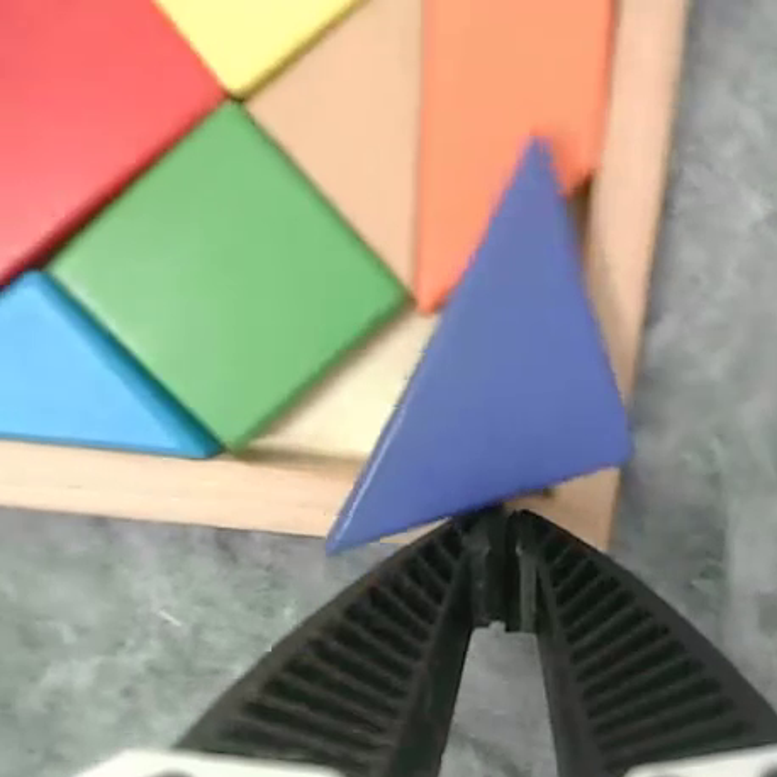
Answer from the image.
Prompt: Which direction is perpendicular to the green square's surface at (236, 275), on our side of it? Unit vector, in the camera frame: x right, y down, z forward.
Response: [-0.08, 0.16, -0.98]

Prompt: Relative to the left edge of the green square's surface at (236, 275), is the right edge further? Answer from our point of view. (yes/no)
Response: No

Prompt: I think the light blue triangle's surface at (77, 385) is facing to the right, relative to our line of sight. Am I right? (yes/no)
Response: No

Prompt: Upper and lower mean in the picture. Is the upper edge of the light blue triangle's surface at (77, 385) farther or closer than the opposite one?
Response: Closer

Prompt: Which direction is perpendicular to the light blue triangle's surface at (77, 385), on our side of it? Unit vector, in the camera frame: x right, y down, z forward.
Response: [-0.11, 0.19, -0.98]

